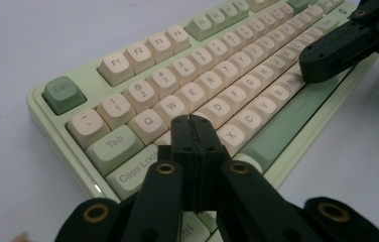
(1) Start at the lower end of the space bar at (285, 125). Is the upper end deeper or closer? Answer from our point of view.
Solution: Deeper.
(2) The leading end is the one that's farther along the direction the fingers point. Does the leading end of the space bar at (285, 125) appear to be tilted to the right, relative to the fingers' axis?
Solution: Yes.
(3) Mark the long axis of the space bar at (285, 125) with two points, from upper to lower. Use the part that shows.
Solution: (331, 75) and (245, 168)
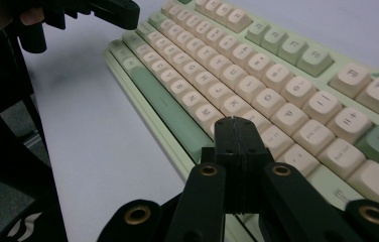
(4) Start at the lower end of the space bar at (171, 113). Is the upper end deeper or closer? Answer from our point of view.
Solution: Deeper.
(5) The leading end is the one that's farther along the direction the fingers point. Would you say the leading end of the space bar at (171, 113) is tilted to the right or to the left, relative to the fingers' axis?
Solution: Left.
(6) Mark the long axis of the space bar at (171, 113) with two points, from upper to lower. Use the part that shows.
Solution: (134, 67) and (205, 155)
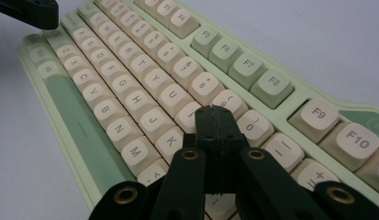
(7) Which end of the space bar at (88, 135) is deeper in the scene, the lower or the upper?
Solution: Upper.
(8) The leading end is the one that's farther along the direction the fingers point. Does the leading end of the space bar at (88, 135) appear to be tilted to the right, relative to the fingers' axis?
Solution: No.
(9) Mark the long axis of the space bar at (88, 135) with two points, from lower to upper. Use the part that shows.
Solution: (119, 190) and (54, 76)
